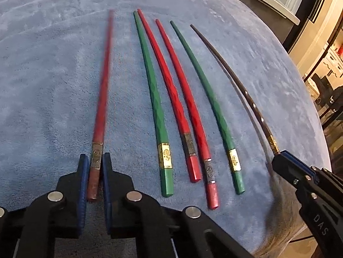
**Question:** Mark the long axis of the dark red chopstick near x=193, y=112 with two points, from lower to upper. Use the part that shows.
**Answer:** x=214, y=208 and x=156, y=19

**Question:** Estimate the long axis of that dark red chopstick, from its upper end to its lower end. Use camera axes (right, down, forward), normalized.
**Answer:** [0.20, 0.88, -0.42]

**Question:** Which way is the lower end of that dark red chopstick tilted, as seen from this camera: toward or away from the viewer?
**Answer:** Toward the viewer

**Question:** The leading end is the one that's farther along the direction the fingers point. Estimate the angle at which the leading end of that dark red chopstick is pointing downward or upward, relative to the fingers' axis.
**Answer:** Upward by 41°

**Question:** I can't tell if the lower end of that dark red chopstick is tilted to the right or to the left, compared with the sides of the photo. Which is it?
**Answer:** To the right

